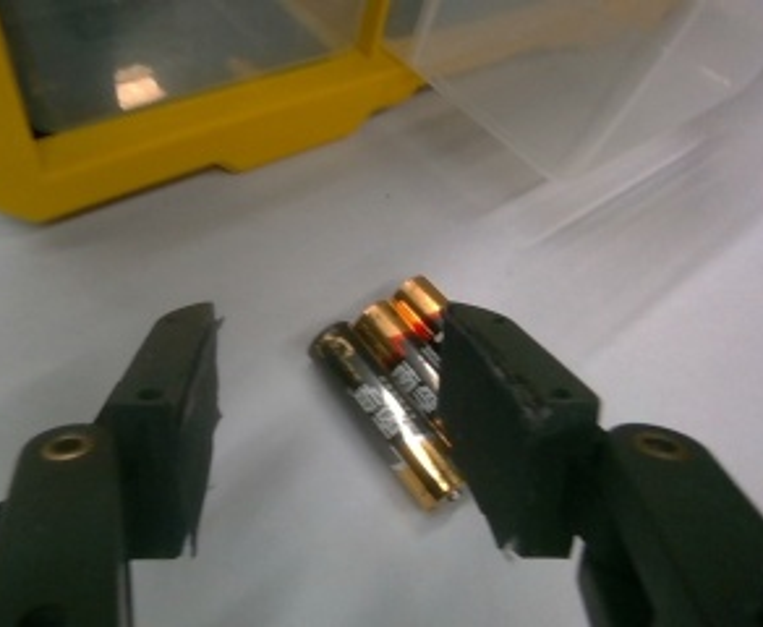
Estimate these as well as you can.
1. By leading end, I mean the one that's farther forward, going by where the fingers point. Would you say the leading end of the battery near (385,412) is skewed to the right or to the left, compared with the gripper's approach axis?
Left.
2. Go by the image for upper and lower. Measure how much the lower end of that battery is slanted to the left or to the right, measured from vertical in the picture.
35° right.
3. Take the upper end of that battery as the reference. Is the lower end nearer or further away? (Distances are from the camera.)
Nearer.
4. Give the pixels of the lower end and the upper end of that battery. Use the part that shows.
(449,502) and (325,329)
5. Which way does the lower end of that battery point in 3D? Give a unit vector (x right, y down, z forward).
x=0.57, y=0.73, z=-0.38
